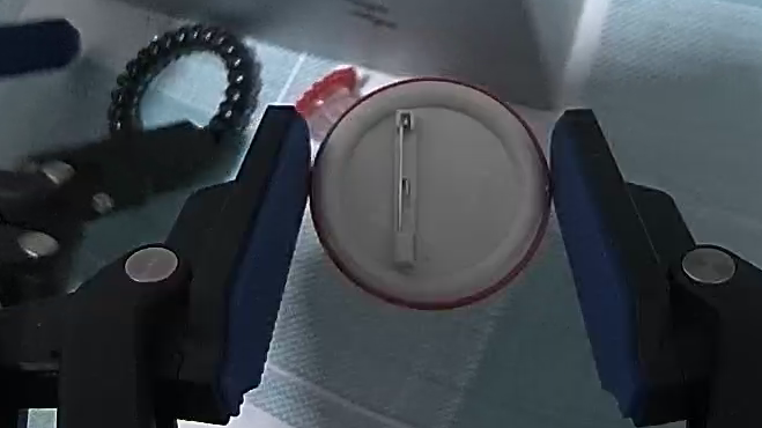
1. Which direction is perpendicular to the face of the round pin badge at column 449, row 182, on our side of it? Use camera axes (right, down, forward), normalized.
(0.00, -0.12, -0.99)
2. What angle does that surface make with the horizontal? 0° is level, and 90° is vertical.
20 degrees
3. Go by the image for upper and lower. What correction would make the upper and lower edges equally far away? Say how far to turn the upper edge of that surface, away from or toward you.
Turn it 10 degrees toward me
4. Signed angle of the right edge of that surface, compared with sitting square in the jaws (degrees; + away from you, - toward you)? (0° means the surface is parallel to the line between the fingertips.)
4
